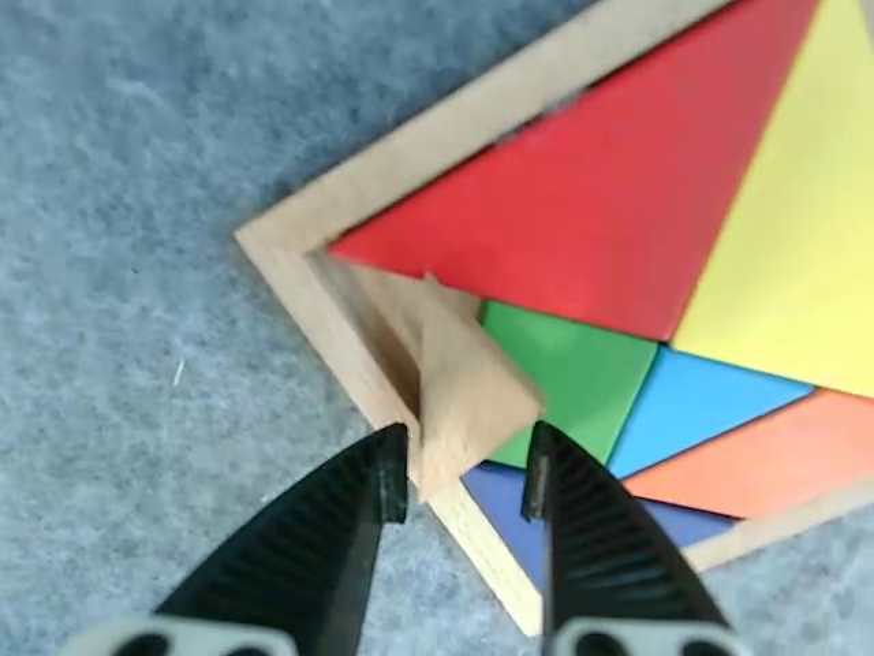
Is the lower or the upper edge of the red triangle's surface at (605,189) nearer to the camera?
upper

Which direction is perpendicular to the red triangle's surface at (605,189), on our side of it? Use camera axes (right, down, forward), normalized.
x=-0.04, y=0.38, z=-0.92

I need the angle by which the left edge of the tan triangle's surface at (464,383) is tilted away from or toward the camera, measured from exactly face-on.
away by 6°

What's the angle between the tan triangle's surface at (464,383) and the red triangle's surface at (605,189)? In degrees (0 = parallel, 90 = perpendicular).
6°

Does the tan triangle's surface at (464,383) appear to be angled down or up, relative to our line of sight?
down

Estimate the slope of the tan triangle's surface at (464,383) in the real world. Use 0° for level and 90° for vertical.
8°

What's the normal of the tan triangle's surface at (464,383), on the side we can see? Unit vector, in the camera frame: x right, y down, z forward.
x=-0.14, y=0.34, z=-0.93

